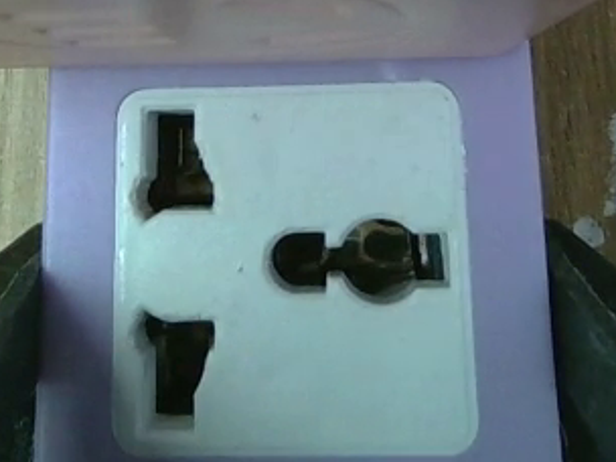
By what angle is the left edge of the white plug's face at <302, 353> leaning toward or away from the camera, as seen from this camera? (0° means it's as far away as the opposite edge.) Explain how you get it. Normal (right, down, forward): x=-0.04, y=0.04, z=-1.00
Result: 3° away from the camera
